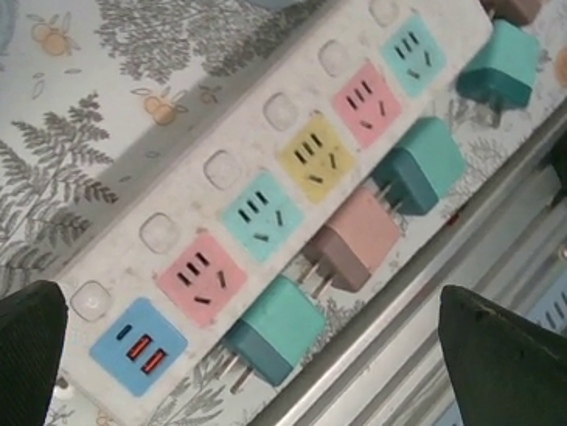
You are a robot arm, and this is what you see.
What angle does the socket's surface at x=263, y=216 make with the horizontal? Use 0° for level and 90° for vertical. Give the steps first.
Normal (right, down, forward): [0.50, 0.07, -0.86]
Up: [0.50, 0.07, -0.87]
Result: 0 degrees
